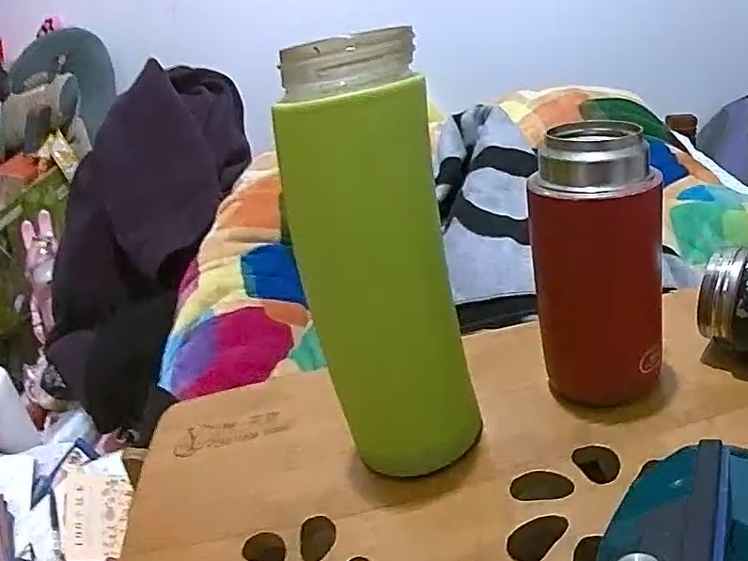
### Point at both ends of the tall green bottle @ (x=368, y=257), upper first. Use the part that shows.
(x=338, y=36) and (x=434, y=472)

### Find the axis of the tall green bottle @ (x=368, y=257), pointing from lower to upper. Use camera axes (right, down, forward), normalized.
(-0.24, -0.89, -0.39)

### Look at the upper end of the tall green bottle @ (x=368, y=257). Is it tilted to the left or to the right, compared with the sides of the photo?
Left

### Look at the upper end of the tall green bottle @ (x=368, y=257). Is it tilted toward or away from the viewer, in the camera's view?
Toward

